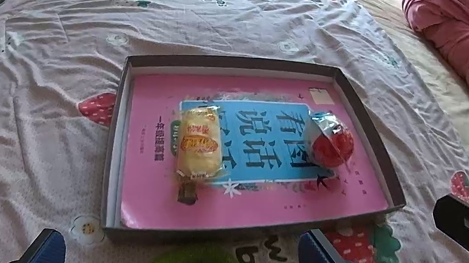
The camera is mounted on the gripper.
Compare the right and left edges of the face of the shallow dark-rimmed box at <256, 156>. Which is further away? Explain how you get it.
Normal (right, down, forward): (0.17, -0.64, -0.74)
Result: Right.
